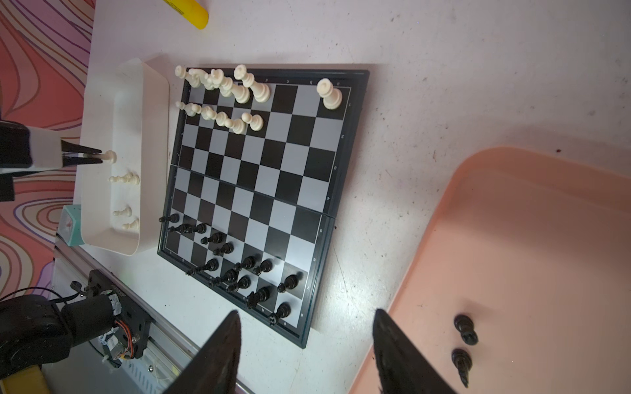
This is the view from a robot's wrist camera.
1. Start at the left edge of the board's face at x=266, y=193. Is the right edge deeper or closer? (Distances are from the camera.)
Closer.
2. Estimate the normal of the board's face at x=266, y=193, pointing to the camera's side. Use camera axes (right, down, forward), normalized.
(-0.41, -0.01, -0.91)
